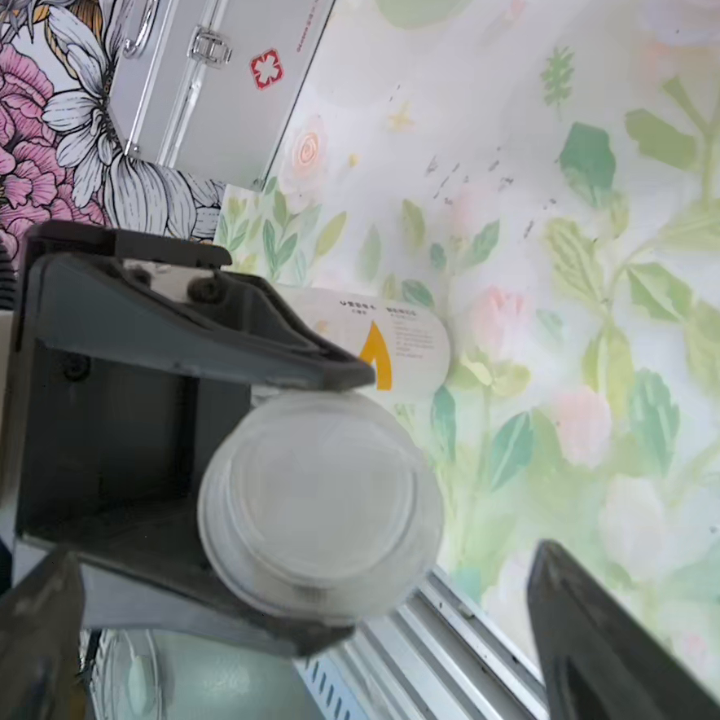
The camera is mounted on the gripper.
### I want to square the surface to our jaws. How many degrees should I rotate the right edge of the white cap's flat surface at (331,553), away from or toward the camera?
turn it 5° away from the camera

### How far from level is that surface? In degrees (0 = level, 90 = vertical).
50°

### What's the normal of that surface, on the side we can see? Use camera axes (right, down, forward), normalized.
(0.02, 0.05, -1.00)

